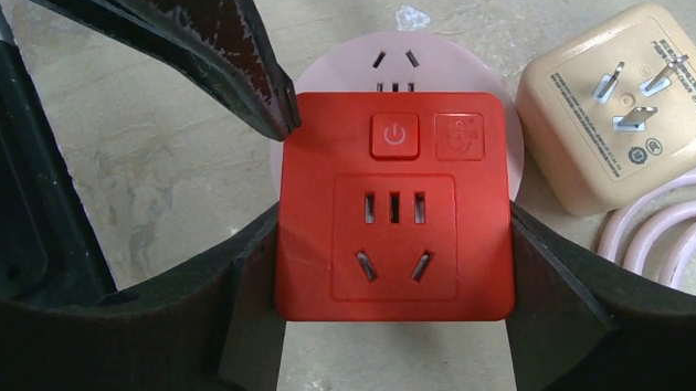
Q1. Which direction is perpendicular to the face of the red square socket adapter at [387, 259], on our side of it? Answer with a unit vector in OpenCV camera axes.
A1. [-0.10, -0.12, -0.99]

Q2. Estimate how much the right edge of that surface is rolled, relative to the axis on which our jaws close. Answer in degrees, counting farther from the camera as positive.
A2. 0

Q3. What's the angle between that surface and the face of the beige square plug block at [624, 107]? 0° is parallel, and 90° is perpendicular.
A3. 8 degrees

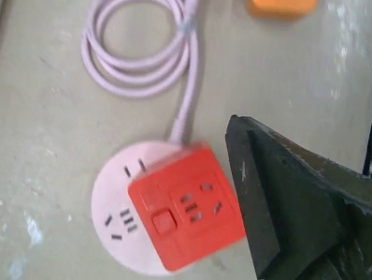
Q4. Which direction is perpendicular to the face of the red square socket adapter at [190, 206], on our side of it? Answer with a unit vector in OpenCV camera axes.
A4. [-0.02, 0.08, -1.00]

